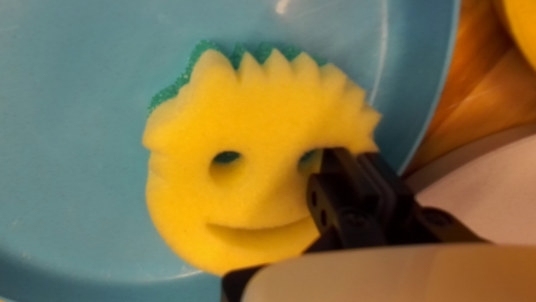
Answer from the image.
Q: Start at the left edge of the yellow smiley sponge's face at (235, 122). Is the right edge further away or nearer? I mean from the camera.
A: further away
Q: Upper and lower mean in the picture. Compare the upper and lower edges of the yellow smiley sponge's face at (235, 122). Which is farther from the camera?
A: the lower edge
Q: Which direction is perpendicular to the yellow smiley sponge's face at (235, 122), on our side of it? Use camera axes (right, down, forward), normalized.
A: x=0.28, y=0.41, z=-0.87
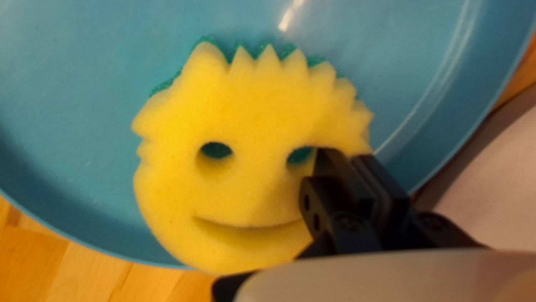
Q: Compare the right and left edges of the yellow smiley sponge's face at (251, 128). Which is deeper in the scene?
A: the right edge
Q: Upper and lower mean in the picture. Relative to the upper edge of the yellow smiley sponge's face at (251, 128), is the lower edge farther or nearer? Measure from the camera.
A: farther
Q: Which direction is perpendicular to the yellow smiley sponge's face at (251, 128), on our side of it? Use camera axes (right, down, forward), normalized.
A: x=0.22, y=0.35, z=-0.91
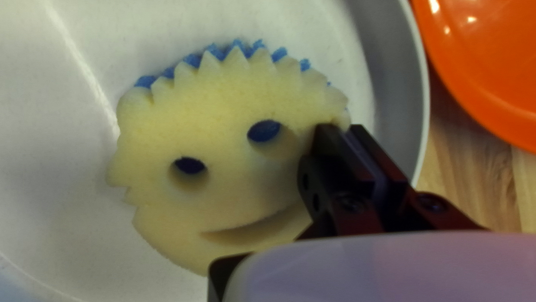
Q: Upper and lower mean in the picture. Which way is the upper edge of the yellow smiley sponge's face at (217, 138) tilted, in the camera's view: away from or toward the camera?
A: toward the camera
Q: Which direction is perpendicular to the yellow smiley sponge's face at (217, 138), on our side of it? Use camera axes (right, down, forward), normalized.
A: x=0.11, y=0.44, z=-0.89
